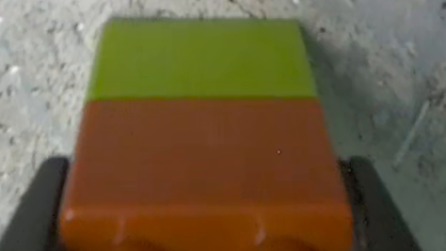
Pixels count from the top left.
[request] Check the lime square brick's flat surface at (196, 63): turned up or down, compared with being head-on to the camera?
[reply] up
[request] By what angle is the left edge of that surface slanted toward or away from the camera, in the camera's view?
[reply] 2 degrees toward
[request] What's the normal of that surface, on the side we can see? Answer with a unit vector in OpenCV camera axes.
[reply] x=0.03, y=-0.82, z=-0.57
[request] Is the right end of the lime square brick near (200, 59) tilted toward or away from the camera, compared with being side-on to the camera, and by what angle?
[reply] 4 degrees away
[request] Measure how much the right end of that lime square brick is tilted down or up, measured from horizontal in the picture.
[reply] 1 degree up
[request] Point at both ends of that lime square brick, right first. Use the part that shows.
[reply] (313, 56) and (89, 62)
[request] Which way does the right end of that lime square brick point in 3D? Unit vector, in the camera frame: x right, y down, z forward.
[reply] x=0.99, y=-0.04, z=0.10
